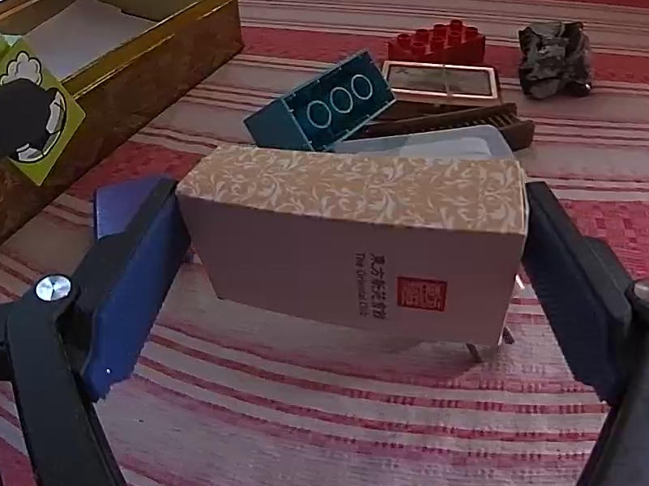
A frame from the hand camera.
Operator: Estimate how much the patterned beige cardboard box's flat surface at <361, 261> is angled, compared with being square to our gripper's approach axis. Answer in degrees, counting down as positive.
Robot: 8
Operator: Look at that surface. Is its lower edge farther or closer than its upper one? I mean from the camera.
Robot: farther
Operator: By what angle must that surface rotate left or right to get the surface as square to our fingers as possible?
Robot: turn it 14° right
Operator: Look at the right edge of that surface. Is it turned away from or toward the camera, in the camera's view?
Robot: toward the camera
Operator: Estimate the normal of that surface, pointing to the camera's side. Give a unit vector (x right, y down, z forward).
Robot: (-0.28, 0.67, -0.69)
